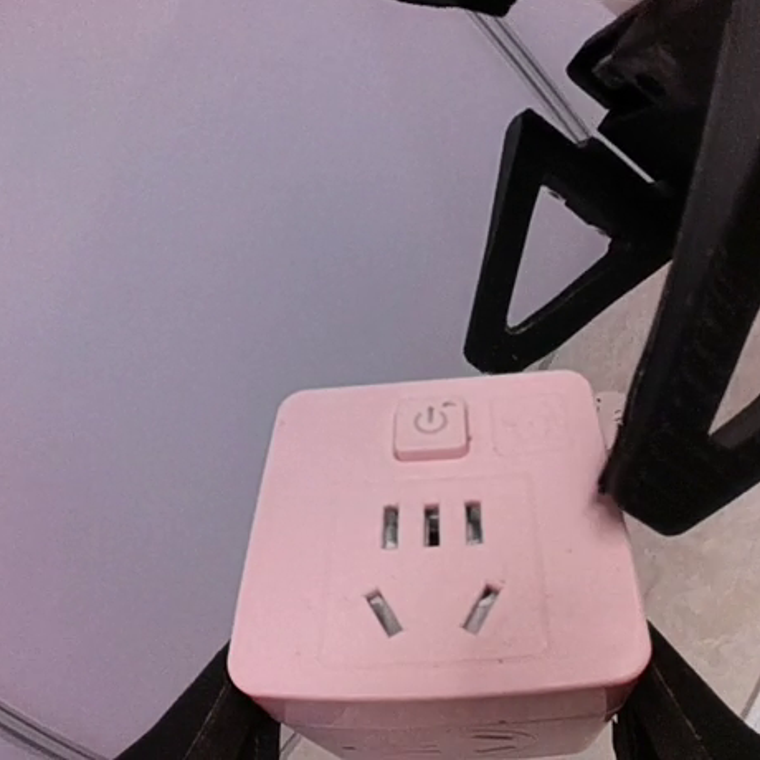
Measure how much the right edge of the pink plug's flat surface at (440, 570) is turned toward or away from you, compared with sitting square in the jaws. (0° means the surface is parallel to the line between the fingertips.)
Toward me by 3 degrees
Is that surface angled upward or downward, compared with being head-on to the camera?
Upward
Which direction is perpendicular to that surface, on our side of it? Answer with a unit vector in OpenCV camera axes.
[-0.13, -0.68, -0.72]
